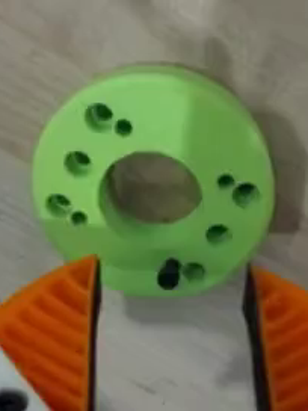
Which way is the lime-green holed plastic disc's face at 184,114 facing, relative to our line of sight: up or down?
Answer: Down
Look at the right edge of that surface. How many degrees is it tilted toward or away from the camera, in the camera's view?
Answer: 1 degree toward
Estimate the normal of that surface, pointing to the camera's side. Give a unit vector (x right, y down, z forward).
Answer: [-0.06, 0.41, -0.91]
